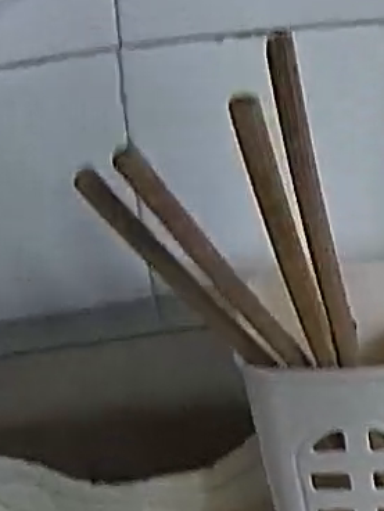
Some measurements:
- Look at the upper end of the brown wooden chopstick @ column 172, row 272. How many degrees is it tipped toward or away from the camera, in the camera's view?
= 40 degrees toward.
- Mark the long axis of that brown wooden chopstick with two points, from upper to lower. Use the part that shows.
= column 77, row 171 and column 271, row 369
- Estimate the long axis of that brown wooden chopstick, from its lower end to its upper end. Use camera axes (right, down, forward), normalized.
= (-0.54, -0.56, -0.63)
